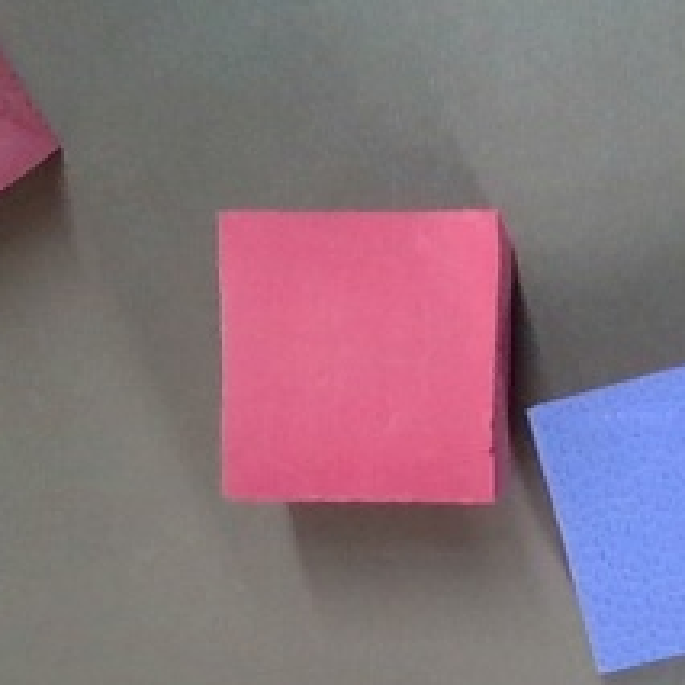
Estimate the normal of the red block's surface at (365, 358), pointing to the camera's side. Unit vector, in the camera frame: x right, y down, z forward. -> [-0.17, -0.04, -0.99]
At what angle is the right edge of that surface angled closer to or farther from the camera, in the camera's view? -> closer by 9 degrees
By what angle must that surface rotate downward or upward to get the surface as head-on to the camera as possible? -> turn it down by 2 degrees
